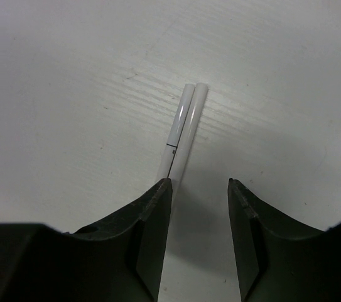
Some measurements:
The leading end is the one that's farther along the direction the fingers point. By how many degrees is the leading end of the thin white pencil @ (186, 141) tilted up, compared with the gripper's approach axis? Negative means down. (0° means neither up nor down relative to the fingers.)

42

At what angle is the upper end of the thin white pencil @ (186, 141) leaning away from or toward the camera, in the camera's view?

0°

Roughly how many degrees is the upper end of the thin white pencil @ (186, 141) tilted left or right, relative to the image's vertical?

Right by 16°

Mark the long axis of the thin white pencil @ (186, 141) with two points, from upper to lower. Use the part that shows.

(202, 83) and (169, 199)

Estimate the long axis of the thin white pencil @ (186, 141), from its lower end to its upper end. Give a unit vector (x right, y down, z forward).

x=0.27, y=-0.96, z=-0.06

